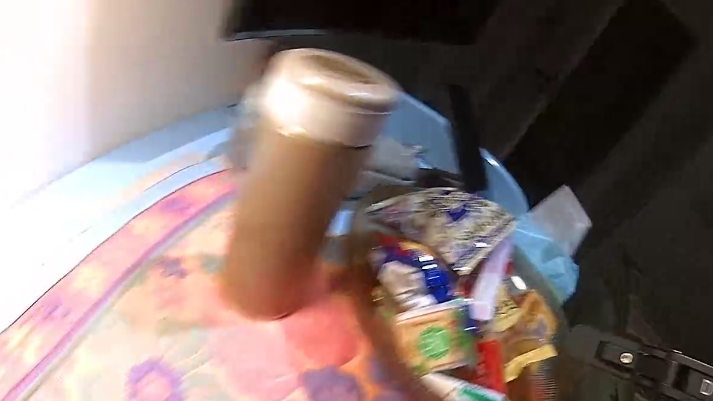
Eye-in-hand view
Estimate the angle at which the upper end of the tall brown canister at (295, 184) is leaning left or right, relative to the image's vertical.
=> Right by 16 degrees.
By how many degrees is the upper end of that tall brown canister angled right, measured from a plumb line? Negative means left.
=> -3
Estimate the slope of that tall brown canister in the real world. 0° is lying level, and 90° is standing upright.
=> 86 degrees.
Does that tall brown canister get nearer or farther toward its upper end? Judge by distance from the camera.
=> Nearer.
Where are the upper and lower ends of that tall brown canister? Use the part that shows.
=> (336, 52) and (261, 320)
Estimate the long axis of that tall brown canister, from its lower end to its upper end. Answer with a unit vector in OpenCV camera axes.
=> x=0.33, y=-0.76, z=-0.56
